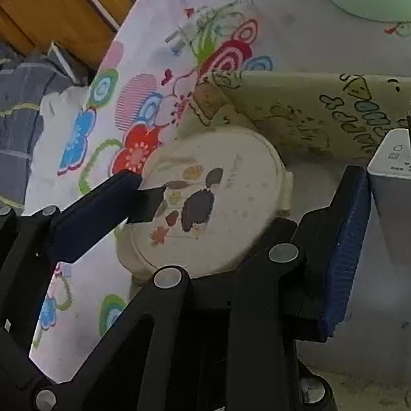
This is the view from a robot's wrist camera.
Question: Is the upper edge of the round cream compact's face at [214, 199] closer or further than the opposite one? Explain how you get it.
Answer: Normal (right, down, forward): [-0.51, -0.50, -0.69]
Result: Further.

